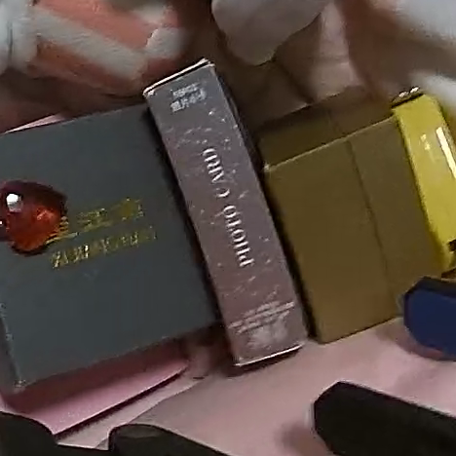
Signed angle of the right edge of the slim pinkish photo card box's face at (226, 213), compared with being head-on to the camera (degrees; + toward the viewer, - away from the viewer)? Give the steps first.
Normal (right, down, forward): [-0.04, -0.01, -1.00]
Result: 3
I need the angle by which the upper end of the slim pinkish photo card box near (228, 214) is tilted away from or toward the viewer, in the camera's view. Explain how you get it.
Ends: upper (177, 71); lower (269, 360)
Axis, lower to upper (right, down, forward): [-0.31, -0.95, 0.02]
Result: Away from the viewer by 2°
